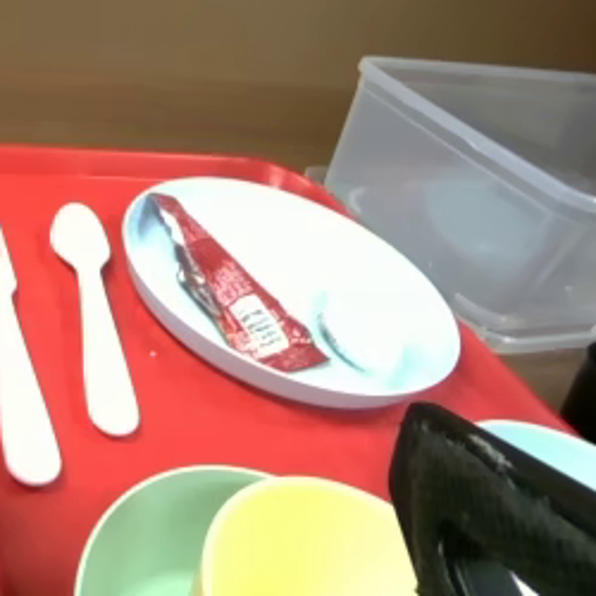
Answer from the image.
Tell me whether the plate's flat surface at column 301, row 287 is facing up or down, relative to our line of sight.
up
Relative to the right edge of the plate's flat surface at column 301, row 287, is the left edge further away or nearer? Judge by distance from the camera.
nearer
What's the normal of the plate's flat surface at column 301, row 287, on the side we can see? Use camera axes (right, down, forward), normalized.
[0.35, -0.79, -0.51]
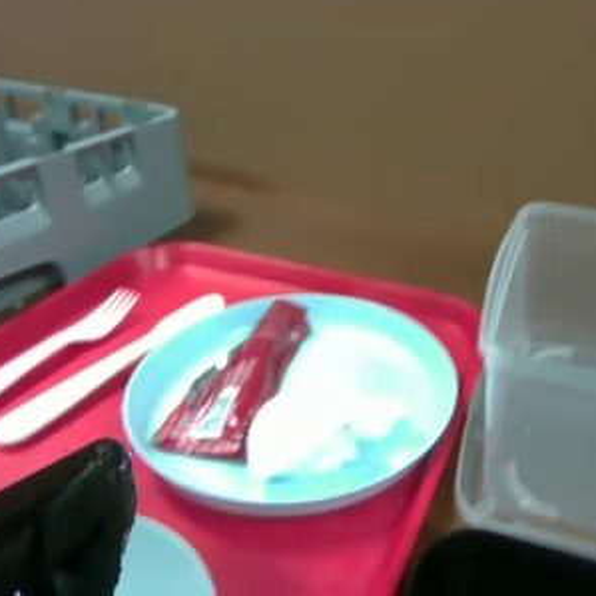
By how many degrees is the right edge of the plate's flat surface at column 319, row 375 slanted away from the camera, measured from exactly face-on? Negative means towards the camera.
-4
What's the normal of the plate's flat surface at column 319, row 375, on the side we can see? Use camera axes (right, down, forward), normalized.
[-0.05, -0.87, -0.50]
